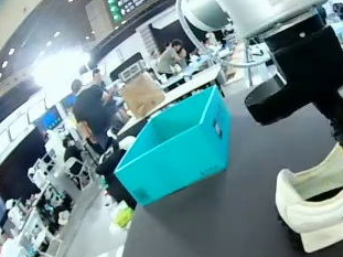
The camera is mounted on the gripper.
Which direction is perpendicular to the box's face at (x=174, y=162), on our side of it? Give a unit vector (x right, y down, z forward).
(-0.21, 0.43, -0.88)
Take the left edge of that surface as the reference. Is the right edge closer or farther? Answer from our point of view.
closer
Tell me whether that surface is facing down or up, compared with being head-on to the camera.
down
